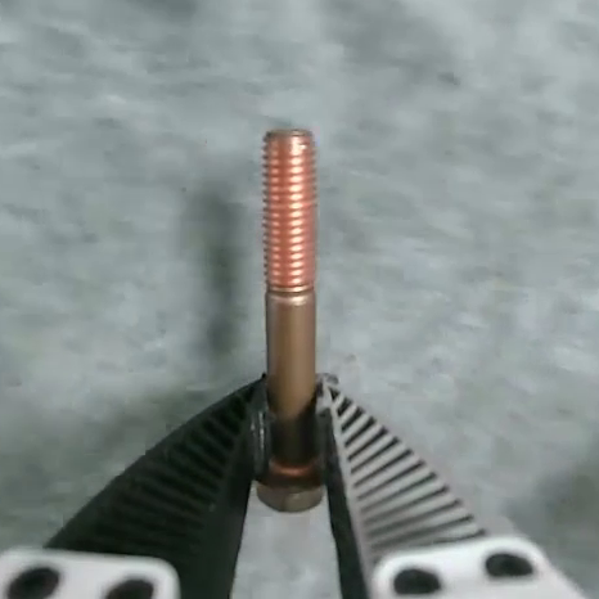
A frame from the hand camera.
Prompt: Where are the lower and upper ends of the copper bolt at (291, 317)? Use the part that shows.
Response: (295, 510) and (288, 130)

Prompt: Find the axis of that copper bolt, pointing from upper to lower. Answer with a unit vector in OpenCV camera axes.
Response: [0.01, 0.94, 0.35]

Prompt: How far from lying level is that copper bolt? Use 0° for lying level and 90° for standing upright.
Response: 5 degrees.

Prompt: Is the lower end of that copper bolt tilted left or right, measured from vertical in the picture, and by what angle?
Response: 1 degree right.

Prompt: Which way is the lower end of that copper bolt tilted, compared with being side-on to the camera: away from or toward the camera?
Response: Away.

